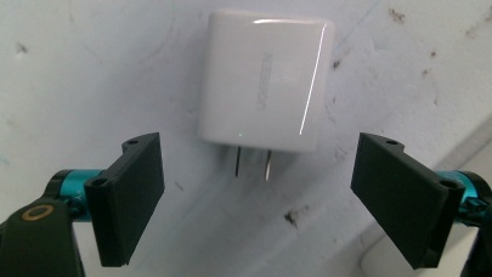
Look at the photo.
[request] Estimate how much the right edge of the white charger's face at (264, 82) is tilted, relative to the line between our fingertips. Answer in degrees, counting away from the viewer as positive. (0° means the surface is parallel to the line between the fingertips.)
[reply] -4
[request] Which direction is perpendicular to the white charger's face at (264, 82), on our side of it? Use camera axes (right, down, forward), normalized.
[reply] (-0.04, 0.11, -0.99)
